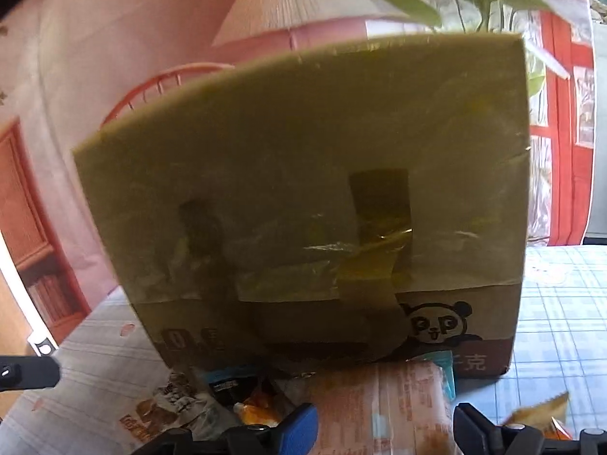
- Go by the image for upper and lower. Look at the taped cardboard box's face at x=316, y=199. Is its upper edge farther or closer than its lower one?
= closer
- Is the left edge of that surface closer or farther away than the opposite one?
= farther away
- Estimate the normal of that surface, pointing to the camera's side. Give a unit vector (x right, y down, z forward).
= (-0.29, 0.38, -0.88)
